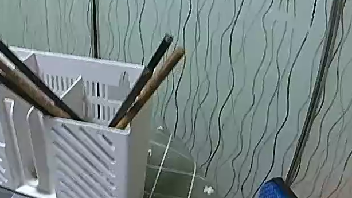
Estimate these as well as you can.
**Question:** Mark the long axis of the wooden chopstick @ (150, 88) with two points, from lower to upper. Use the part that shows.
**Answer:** (119, 129) and (181, 47)

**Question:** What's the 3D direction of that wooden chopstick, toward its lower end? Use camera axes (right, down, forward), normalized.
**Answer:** (-0.50, 0.58, 0.64)

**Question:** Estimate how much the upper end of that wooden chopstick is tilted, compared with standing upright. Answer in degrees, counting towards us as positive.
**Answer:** 16

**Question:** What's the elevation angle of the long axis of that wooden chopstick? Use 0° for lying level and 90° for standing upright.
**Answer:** 61 degrees

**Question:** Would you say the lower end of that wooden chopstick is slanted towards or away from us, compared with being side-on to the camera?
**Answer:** Away

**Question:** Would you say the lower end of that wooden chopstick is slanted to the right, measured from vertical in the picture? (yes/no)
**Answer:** No

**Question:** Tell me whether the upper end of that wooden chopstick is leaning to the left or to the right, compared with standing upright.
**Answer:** Right

